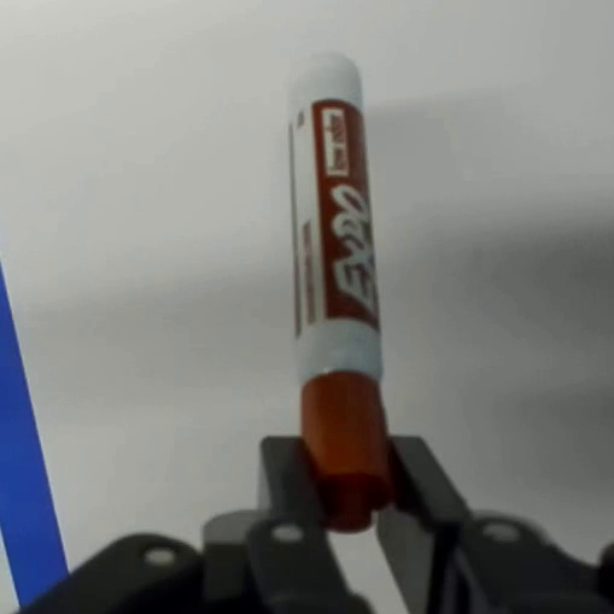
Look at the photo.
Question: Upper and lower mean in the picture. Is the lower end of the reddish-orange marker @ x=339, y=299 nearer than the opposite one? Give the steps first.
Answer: Ends: lower x=352, y=530; upper x=325, y=55
Axis, upper to lower (right, down, forward): (0.03, 0.79, -0.62)
Result: yes

